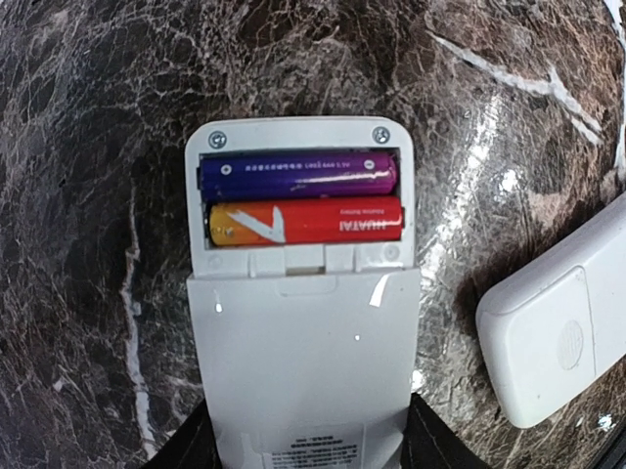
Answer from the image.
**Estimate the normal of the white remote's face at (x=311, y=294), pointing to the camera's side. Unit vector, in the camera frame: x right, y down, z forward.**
[0.08, 0.09, -0.99]

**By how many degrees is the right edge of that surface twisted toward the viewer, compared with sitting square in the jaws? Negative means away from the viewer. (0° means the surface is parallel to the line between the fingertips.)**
-4

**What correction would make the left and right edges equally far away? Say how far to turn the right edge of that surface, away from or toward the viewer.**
Turn it 5° toward the viewer.

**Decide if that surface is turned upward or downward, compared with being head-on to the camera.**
Down.

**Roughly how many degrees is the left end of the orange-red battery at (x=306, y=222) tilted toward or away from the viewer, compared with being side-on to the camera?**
3° toward.

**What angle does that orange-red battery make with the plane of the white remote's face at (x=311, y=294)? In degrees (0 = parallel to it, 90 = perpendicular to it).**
1°.

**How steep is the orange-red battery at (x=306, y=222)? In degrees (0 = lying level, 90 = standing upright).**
3°.

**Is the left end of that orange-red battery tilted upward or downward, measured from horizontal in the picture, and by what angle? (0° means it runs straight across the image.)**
3° down.

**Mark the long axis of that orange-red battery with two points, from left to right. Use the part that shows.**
(x=209, y=227) and (x=404, y=218)

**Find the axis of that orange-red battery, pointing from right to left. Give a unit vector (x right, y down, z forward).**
[-1.00, 0.05, -0.06]

